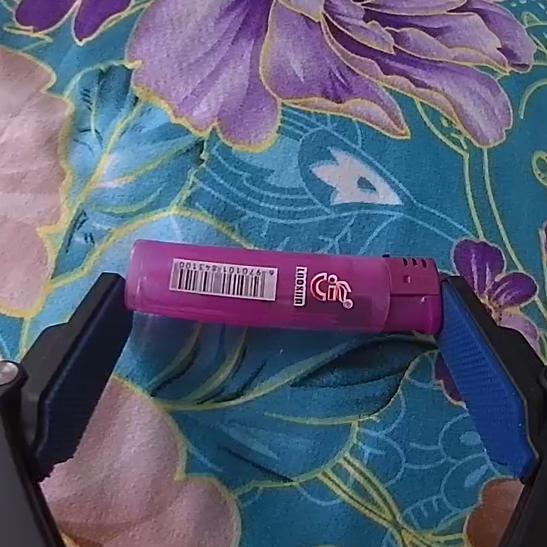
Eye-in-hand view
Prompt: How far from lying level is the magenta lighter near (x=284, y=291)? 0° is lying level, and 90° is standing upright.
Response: 0°.

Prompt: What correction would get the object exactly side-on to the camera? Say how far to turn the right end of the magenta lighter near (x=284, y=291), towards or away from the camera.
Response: Turn it 4° towards the camera.

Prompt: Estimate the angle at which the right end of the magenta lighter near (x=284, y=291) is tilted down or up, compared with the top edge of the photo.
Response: 5° down.

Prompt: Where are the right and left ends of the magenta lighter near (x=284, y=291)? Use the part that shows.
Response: (x=442, y=299) and (x=126, y=271)

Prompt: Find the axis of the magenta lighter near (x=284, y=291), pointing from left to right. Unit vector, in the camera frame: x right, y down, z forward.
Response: x=0.99, y=0.10, z=0.04

